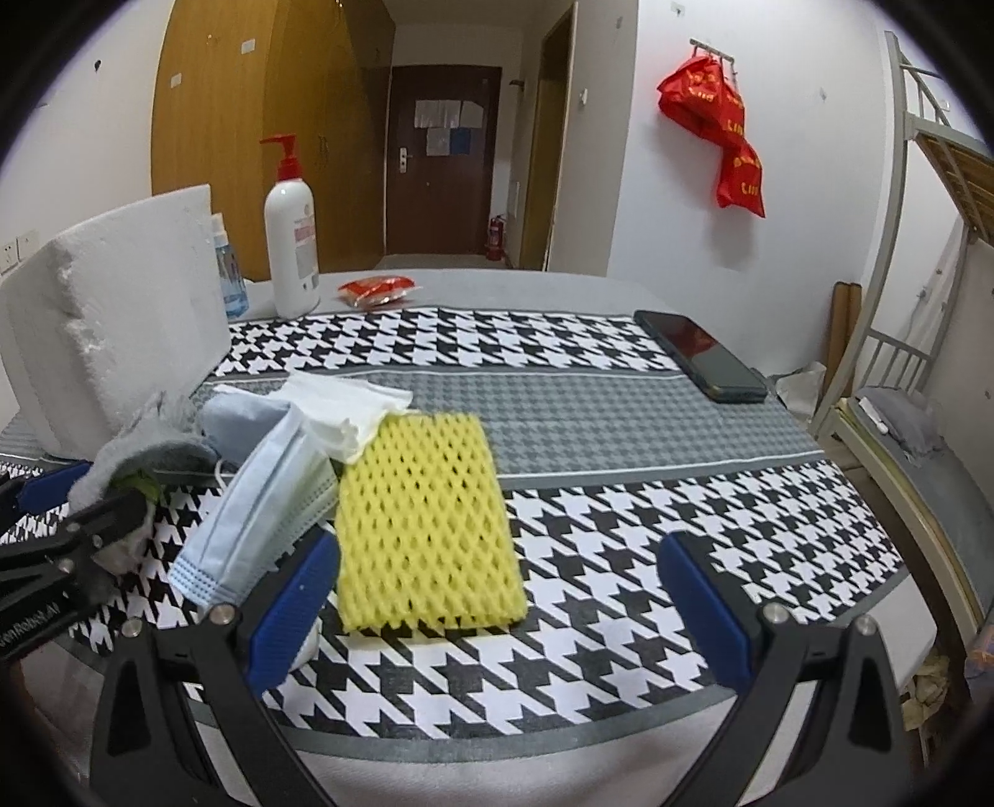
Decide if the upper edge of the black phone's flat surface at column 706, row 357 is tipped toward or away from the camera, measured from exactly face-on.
Away.
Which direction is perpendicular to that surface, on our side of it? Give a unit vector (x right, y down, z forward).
[0.04, -0.82, -0.57]
